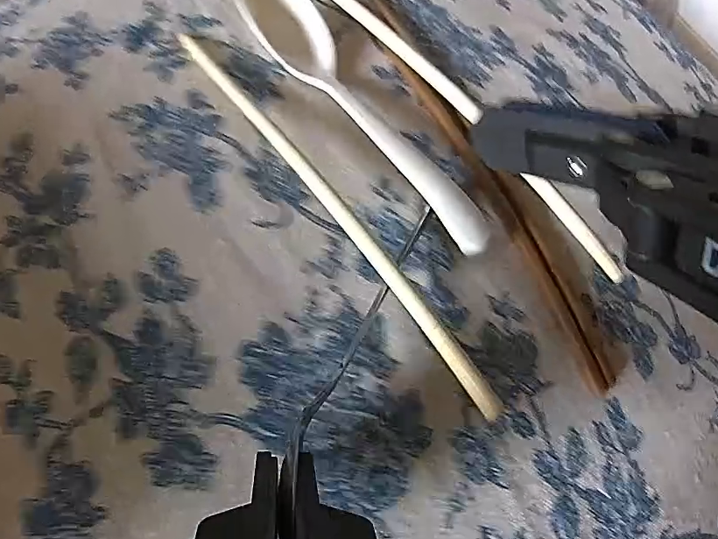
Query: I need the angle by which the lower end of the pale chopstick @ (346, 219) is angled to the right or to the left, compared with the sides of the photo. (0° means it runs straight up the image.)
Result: 40° to the right.
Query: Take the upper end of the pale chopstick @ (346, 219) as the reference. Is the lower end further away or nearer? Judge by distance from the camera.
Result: Nearer.
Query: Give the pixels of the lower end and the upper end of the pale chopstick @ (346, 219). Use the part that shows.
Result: (499, 416) and (180, 35)
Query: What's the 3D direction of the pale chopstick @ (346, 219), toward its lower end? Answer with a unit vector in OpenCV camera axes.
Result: [0.58, 0.74, -0.33]
